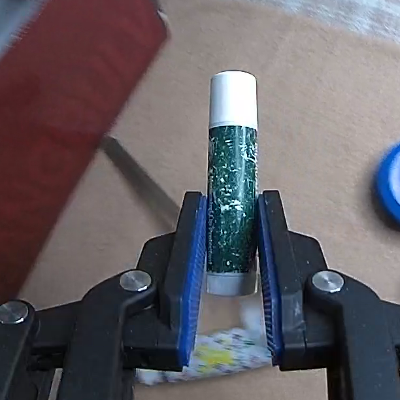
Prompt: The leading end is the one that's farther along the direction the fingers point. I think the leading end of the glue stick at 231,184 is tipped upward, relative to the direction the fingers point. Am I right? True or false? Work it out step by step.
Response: Ends: upper 233,70; lower 229,296
Axis, lower to upper (right, down, forward): (0.03, -1.00, 0.09)
Fingers: (0.07, -0.49, 0.87)
Result: True.

